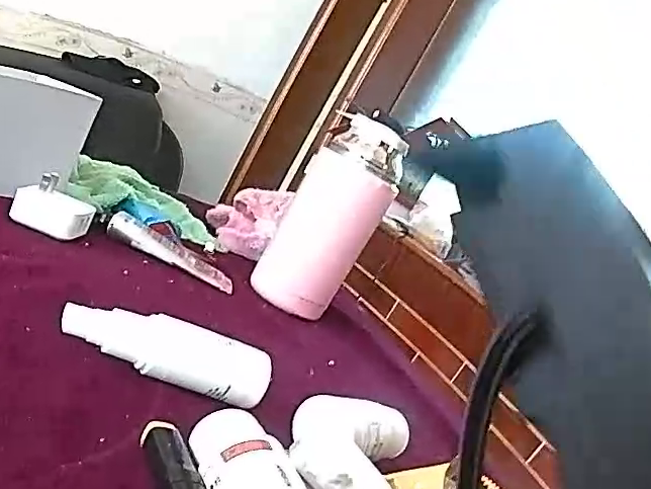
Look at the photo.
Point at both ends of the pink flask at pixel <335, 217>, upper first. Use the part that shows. <388, 127> and <281, 309>
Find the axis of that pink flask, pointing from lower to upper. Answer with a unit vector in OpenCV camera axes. (0.51, -0.86, -0.07)
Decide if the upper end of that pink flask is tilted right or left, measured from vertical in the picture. Right.
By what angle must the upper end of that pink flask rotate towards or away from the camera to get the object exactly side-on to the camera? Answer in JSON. {"turn": "away", "degrees": 1}
